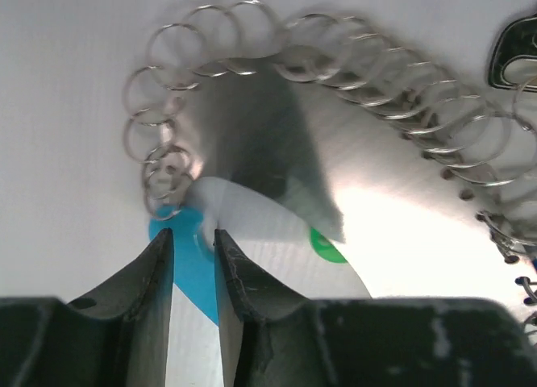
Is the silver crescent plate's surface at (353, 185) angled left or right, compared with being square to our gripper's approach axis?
left
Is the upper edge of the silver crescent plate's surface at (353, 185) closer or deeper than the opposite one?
closer
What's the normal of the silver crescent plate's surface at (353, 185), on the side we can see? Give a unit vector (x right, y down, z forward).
[-0.11, 0.42, -0.90]
